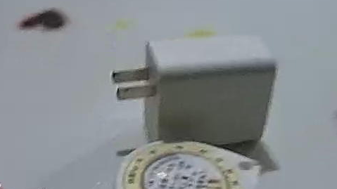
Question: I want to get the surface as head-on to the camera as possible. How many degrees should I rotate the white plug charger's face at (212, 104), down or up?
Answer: Turn it 35 degrees up

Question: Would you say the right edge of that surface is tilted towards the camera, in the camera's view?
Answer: No

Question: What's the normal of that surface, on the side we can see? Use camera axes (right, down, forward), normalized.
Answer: (0.20, 0.54, -0.81)

